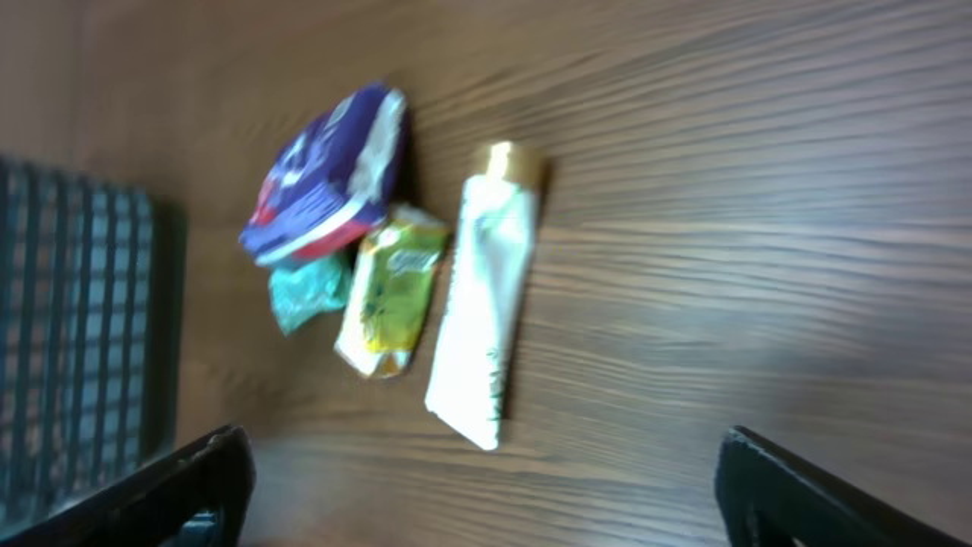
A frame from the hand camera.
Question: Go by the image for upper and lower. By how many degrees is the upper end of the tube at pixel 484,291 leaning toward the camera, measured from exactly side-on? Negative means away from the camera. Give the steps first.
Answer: Ends: upper 508,141; lower 460,445
Axis, lower to upper (right, down, forward): (0.16, -0.98, -0.12)
Result: 10

